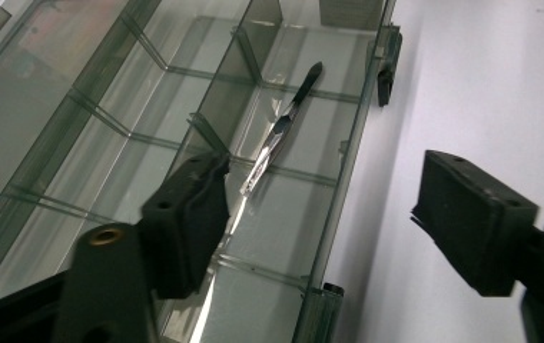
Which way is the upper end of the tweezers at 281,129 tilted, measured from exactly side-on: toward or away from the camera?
away
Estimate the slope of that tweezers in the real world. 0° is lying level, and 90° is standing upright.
3°
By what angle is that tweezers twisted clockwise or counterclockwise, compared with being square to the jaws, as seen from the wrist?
clockwise by 31°
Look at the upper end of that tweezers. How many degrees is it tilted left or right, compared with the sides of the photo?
right by 30°
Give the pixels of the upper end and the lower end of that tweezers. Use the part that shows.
319,62 and 243,195
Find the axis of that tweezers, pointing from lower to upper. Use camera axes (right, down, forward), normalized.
(0.47, -0.86, 0.20)
